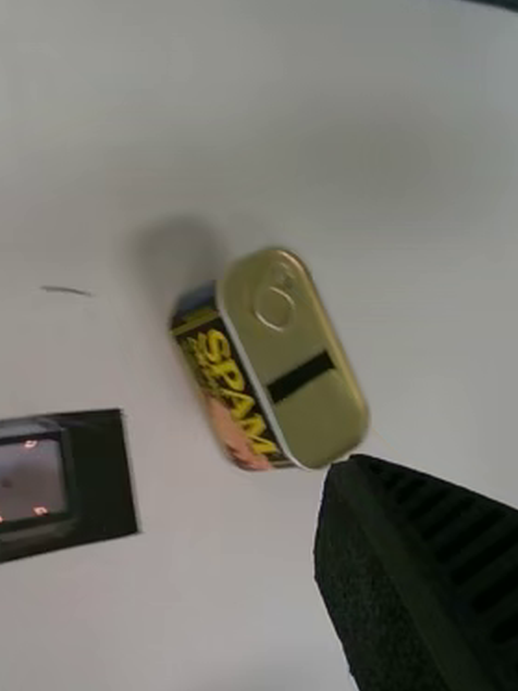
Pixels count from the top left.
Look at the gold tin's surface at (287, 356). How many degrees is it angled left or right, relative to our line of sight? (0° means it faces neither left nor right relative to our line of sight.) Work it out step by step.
Normal (right, down, forward): [0.49, -0.18, -0.85]
Result: right by 32°
